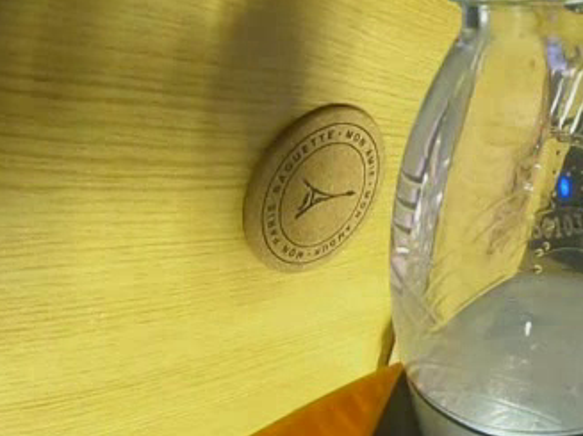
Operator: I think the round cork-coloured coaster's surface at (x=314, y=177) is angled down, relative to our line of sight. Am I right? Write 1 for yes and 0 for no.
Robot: 1
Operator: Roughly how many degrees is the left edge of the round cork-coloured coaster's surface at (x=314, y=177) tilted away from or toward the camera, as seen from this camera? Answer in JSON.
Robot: {"direction": "toward", "degrees": 44}
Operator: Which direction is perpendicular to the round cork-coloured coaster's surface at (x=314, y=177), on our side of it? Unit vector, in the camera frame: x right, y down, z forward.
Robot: [0.65, 0.26, -0.71]
